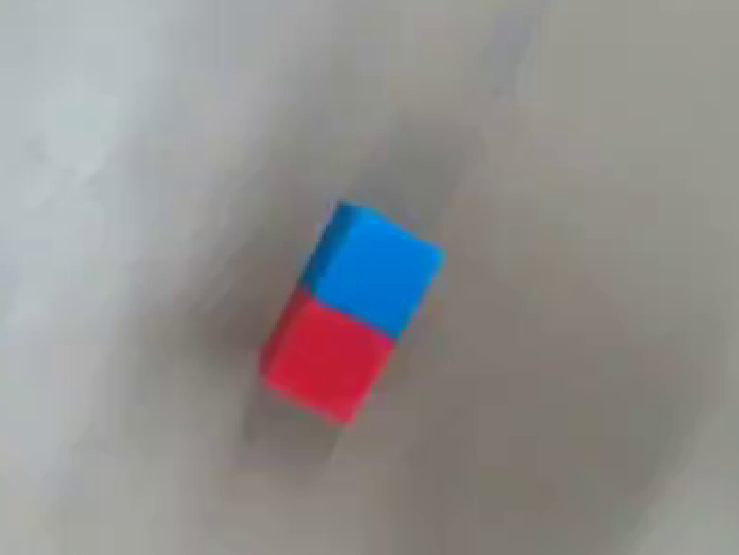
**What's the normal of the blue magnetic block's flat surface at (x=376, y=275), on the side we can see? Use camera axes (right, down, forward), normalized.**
x=0.25, y=0.13, z=-0.96

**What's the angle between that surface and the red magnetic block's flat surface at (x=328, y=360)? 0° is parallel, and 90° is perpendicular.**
3°.

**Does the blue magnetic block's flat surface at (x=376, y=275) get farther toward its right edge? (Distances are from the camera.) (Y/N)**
Y

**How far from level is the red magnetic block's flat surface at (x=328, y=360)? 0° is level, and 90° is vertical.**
2°.

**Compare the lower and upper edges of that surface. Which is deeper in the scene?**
Lower.

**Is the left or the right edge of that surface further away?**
Right.

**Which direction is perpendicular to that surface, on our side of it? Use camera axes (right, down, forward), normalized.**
x=0.21, y=0.18, z=-0.96

